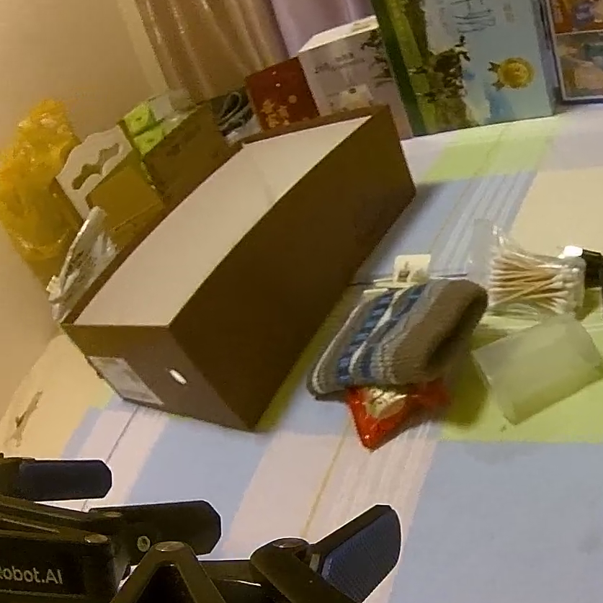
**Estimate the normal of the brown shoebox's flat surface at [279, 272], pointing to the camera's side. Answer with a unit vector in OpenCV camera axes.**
x=0.73, y=0.02, z=-0.69

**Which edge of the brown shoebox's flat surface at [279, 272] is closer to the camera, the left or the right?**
Left.

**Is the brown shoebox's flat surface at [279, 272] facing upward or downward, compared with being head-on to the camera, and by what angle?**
0°.

